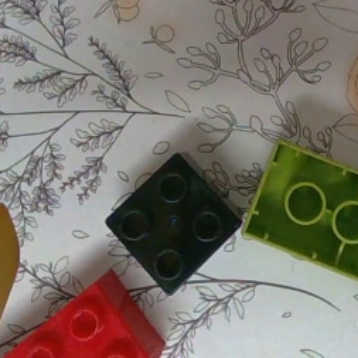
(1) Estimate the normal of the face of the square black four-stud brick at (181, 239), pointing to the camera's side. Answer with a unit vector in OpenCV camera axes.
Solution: (-0.10, 0.01, -0.99)
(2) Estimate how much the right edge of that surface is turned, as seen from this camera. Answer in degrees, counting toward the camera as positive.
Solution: 5
